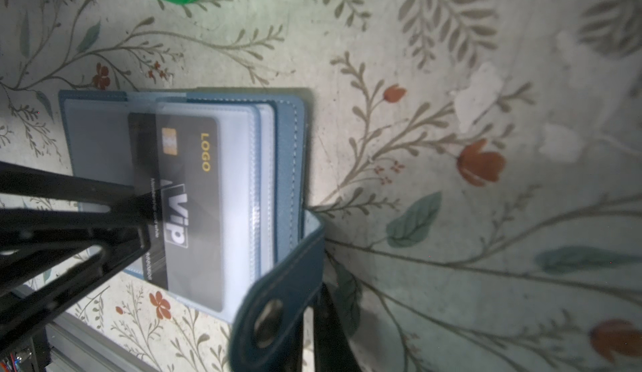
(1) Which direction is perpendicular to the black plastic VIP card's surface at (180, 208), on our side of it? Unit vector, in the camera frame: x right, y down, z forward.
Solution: [-0.31, 0.24, -0.92]
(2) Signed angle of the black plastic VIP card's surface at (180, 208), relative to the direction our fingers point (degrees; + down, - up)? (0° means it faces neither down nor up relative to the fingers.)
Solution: -17
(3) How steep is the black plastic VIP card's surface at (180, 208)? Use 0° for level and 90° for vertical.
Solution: 2°
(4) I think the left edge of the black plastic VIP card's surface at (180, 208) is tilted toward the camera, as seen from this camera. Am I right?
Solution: no
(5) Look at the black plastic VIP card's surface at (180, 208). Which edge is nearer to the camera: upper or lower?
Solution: upper
